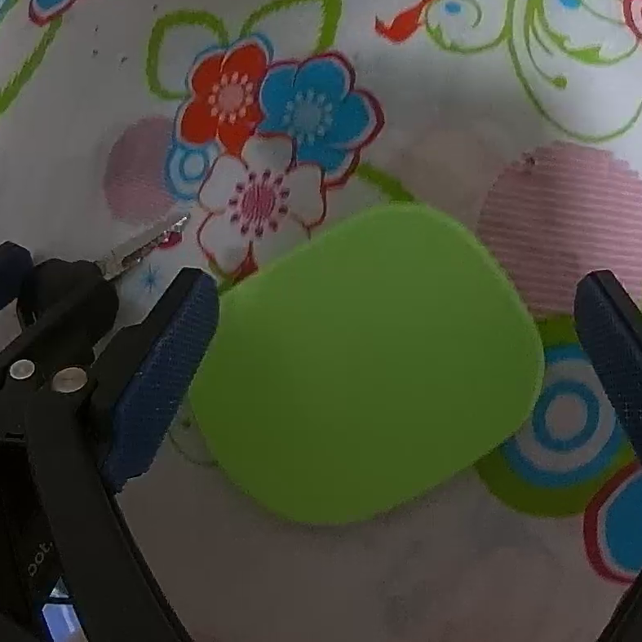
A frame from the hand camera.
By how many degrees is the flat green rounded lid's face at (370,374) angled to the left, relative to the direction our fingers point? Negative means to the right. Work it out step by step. Normal (right, down, forward): [-0.20, -0.05, -0.98]
Fingers: [0.13, -0.58, 0.80]
Result: 5
